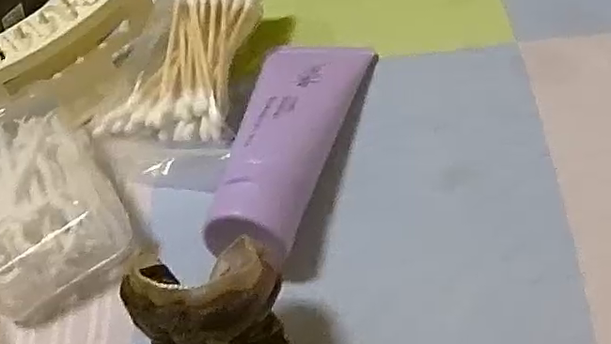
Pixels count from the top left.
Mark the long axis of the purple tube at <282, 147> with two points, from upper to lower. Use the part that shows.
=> <328, 30> and <236, 264>
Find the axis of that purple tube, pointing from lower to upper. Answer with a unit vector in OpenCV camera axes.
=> [0.22, -0.65, 0.73]
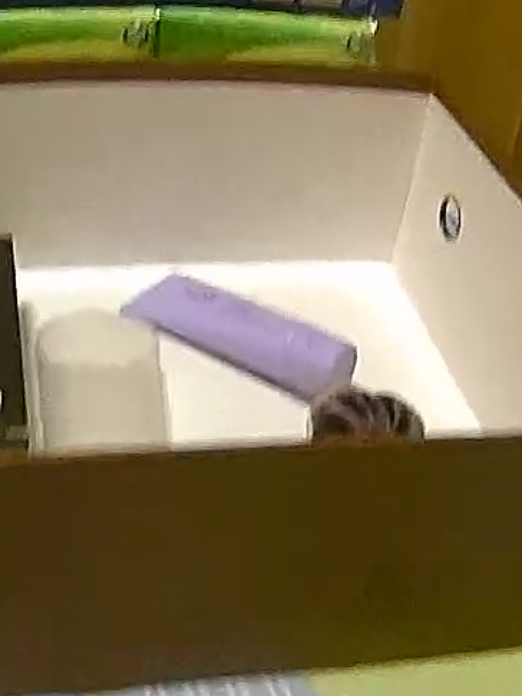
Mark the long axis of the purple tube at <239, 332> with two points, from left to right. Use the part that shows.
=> <129, 286> and <349, 382>
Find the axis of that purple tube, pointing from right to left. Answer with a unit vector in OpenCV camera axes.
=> [-0.81, -0.35, 0.47]
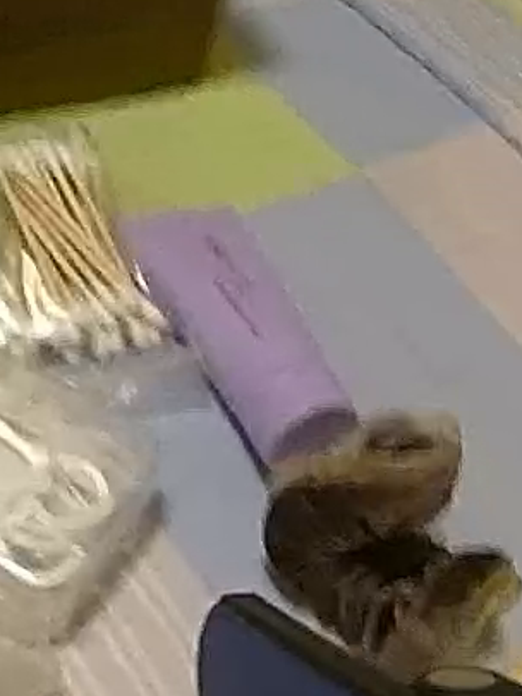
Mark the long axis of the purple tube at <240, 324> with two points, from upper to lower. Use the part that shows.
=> <156, 197> and <321, 452>
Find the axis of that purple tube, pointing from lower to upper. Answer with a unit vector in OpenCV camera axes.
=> [-0.40, -0.60, 0.69]
